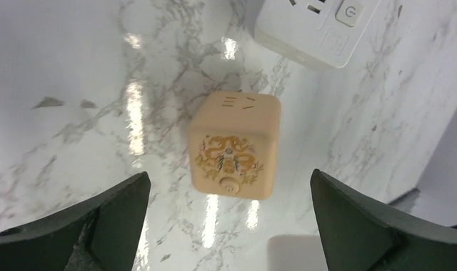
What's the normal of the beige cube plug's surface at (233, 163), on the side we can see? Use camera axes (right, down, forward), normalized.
(-0.18, 0.49, -0.85)
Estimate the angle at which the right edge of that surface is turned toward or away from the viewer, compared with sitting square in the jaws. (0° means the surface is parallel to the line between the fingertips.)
toward by 9°
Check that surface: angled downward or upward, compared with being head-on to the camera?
down
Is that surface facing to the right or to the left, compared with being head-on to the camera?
left
